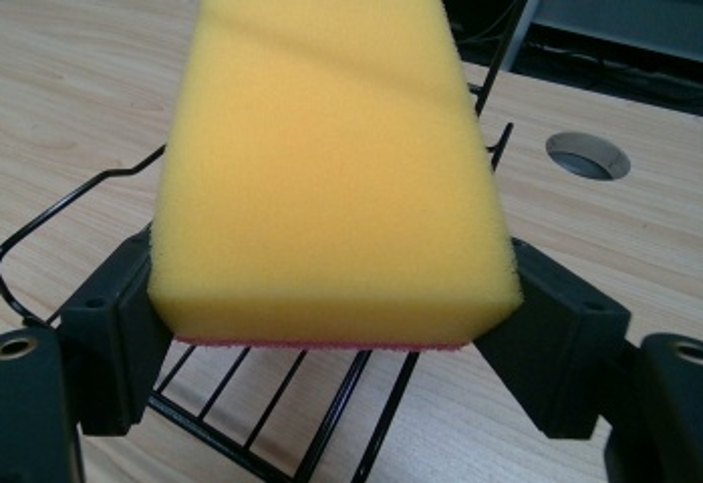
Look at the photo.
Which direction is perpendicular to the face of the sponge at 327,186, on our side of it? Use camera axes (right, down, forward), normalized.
x=0.15, y=-0.45, z=-0.88
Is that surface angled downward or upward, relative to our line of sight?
Up.
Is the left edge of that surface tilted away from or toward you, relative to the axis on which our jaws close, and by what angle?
0 degrees.
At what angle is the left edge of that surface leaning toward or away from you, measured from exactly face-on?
Toward by 7 degrees.
